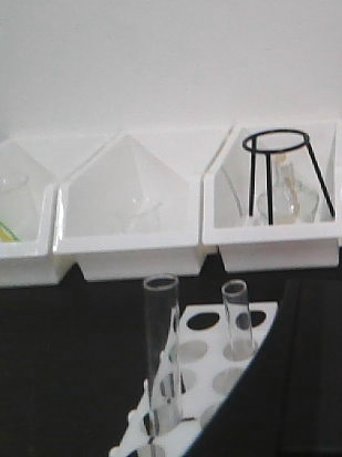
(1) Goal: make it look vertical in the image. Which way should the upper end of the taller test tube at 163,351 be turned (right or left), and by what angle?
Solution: turn it right by 2°
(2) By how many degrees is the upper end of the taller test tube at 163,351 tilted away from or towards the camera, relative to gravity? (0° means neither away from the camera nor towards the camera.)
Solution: 0°
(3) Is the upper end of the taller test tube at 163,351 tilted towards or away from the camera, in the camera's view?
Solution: towards the camera
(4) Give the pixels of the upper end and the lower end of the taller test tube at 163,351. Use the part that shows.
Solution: 160,275 and 165,434
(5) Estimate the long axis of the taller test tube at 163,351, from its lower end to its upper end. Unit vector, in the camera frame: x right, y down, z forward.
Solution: [-0.04, -0.90, -0.44]
